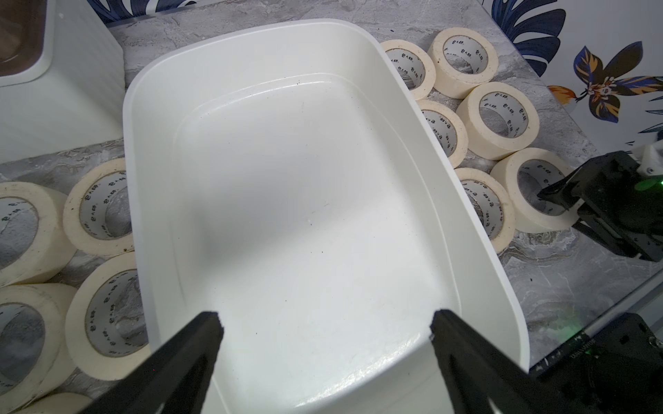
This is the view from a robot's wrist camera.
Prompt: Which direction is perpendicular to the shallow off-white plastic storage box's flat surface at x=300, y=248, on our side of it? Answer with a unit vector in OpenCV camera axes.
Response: [0.10, -0.26, -0.96]

